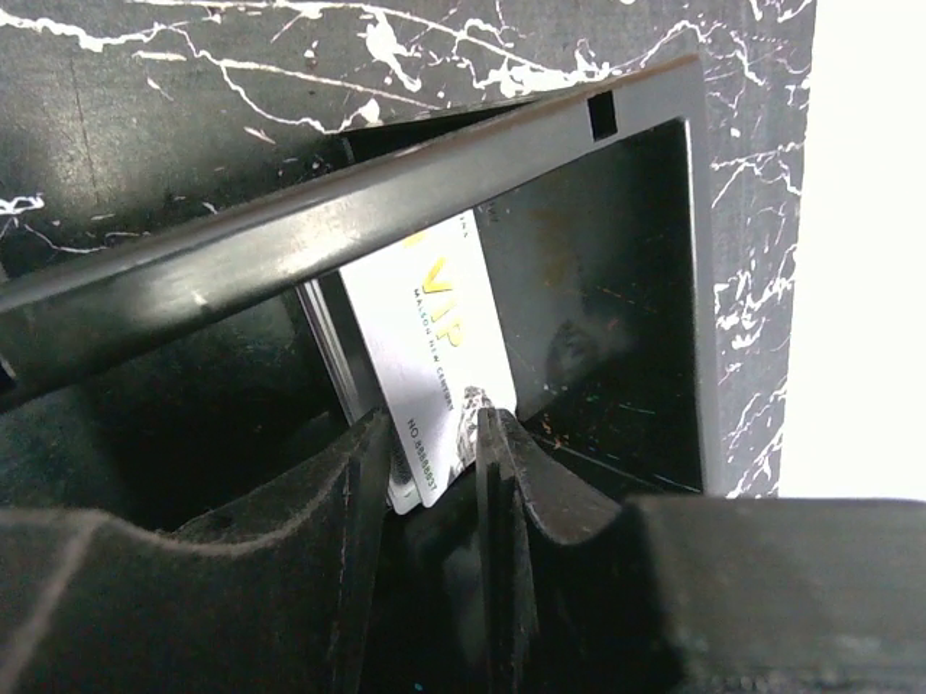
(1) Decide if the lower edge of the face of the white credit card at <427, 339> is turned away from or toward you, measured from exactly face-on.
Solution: Away from me.
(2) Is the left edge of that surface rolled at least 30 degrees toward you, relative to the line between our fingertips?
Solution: Yes.
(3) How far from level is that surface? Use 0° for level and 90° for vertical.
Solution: 5 degrees.
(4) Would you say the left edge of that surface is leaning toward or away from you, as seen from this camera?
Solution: Toward me.
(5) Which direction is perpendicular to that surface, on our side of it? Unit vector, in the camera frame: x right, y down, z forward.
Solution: (0.70, 0.21, -0.68)
